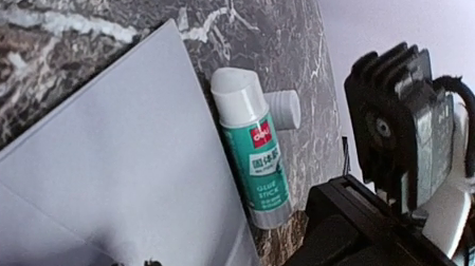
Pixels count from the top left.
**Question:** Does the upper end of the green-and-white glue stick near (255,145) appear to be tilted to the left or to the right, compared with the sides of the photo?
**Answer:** to the left

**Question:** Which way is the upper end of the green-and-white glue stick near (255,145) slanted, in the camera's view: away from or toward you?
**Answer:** toward me

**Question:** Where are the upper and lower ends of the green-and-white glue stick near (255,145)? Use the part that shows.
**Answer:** (230,65) and (275,227)

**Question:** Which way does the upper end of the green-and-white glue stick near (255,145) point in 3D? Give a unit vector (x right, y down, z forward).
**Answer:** x=-0.26, y=-0.83, z=-0.49

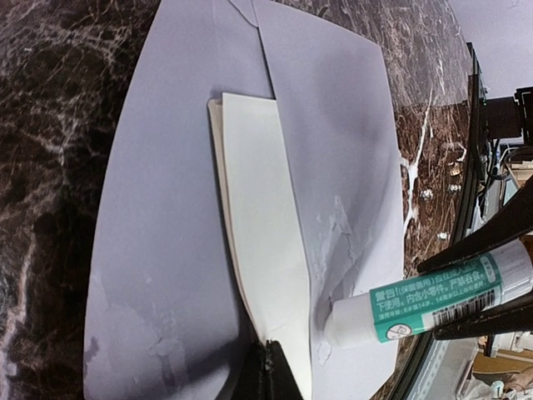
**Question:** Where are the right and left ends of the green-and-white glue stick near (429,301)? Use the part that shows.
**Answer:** (530,260) and (324,329)

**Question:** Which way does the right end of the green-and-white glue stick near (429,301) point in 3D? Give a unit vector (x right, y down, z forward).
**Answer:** x=0.84, y=-0.36, z=-0.41

